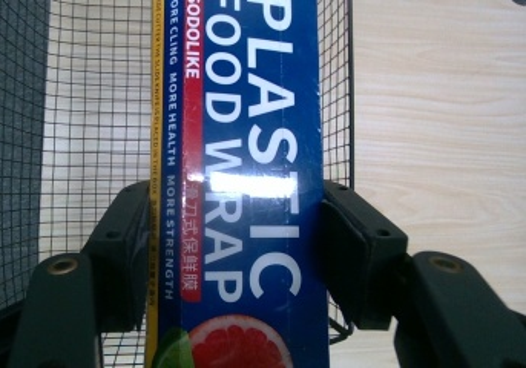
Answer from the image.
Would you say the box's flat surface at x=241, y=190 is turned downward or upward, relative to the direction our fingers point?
up
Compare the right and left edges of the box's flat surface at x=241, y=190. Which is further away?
right
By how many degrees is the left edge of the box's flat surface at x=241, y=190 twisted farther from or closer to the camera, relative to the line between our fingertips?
12 deg closer
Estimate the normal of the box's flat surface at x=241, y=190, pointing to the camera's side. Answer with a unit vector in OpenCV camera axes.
x=0.38, y=-0.14, z=-0.92
